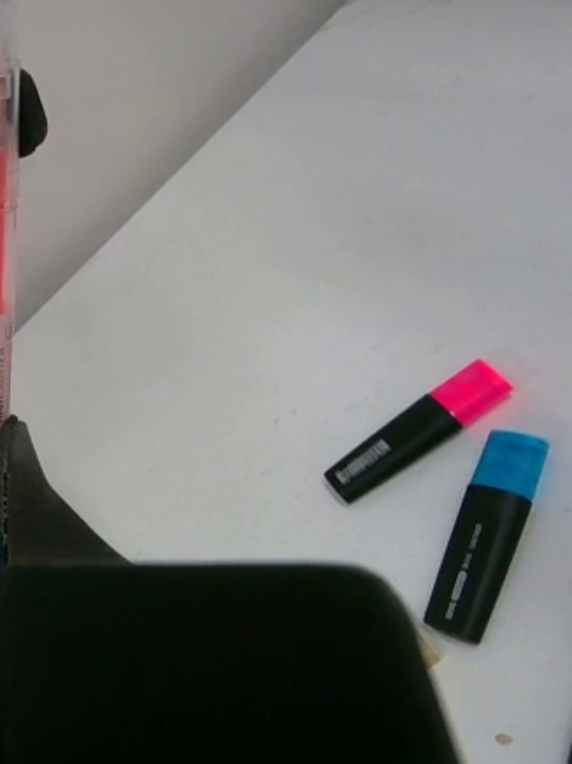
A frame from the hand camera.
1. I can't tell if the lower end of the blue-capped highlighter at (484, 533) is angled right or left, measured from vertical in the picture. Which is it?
Left.
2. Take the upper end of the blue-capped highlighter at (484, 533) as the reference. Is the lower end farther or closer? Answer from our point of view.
Closer.
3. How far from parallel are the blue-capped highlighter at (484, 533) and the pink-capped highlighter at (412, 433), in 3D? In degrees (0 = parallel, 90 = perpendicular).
35 degrees.
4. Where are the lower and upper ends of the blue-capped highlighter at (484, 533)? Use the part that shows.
(450, 635) and (518, 432)
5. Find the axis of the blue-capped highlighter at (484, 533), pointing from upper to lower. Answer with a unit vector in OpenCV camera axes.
x=-0.36, y=0.87, z=-0.35
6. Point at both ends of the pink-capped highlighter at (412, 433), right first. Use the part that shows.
(498, 373) and (333, 489)
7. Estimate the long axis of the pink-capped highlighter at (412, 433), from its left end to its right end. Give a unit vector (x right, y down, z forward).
x=0.78, y=-0.63, z=-0.01
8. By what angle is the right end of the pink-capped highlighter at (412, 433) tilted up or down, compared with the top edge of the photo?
Up by 35 degrees.
